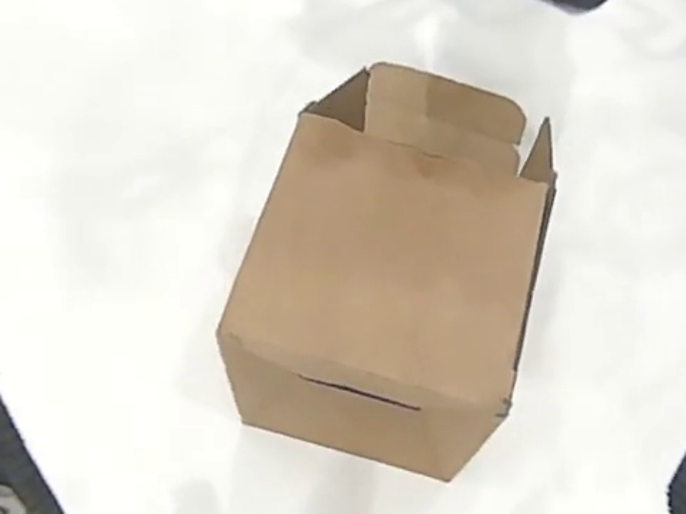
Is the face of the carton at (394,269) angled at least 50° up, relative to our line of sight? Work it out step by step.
Normal (right, down, forward): [0.06, -0.50, -0.86]
Result: No
